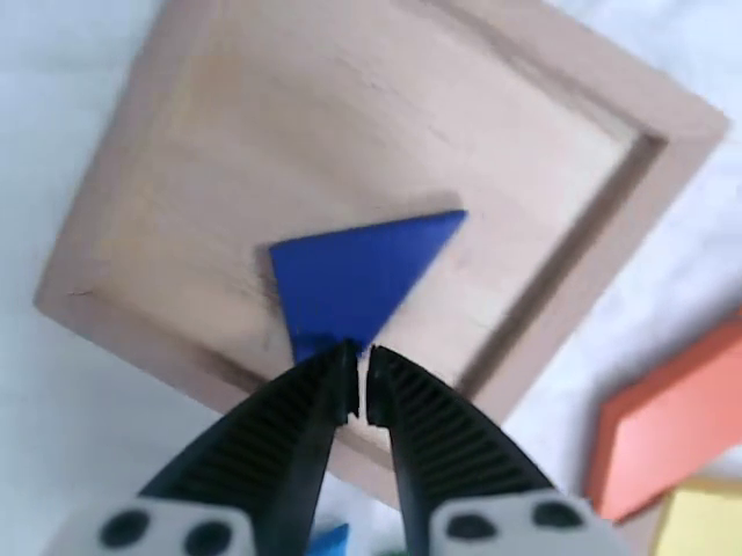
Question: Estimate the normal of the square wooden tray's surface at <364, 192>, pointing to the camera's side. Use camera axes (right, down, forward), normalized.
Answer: x=-0.07, y=0.26, z=-0.96

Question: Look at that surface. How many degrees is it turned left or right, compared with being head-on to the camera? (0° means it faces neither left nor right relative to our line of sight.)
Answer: 5° left

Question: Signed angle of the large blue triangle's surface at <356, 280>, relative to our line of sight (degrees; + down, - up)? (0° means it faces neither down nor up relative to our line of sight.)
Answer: 15

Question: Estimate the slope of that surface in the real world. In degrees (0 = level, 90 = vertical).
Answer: 2°

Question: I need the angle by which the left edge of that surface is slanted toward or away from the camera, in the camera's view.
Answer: 7° away

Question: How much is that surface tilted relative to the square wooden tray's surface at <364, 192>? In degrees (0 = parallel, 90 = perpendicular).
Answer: 1°

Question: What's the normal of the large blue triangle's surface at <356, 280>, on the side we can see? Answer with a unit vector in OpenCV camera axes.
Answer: x=-0.10, y=0.25, z=-0.96

